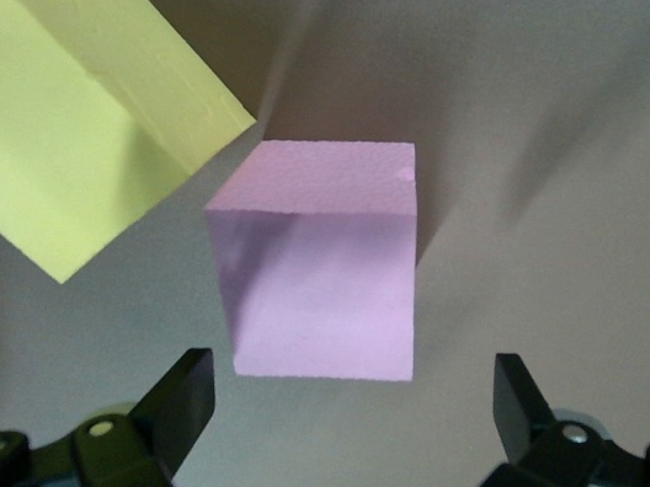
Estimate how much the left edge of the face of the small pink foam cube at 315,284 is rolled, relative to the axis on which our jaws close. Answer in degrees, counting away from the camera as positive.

3

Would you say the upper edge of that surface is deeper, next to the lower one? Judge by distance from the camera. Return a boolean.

False

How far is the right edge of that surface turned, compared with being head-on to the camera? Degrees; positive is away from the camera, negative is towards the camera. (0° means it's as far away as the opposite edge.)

-12

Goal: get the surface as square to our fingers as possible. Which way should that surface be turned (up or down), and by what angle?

Turn it 20° up

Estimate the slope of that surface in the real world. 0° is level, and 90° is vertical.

0°

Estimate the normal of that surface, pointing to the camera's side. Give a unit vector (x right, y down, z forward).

x=-0.15, y=0.50, z=-0.85

